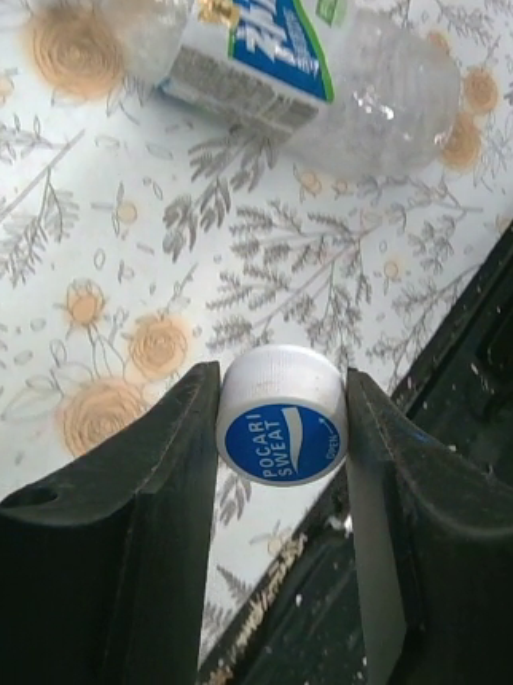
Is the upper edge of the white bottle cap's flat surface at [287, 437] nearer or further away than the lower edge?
nearer
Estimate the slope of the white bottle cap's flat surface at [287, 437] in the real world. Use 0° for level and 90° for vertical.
43°
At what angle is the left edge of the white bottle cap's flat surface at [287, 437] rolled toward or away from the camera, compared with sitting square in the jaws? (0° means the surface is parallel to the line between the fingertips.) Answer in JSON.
{"direction": "toward", "degrees": 1}
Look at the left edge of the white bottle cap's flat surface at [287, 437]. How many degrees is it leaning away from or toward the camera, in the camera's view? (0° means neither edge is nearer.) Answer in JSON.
{"direction": "none", "degrees": 0}
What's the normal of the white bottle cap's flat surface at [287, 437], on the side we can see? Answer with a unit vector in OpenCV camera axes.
x=-0.04, y=0.57, z=-0.82
